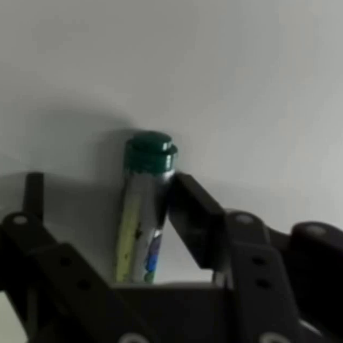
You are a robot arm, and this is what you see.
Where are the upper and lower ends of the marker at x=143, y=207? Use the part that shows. x=156, y=131 and x=130, y=285
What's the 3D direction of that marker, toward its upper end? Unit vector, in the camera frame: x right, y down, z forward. [0.17, -0.92, -0.35]
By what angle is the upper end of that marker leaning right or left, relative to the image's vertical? Right by 10 degrees
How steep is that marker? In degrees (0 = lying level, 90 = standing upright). 1 degree
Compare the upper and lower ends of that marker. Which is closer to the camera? The upper end
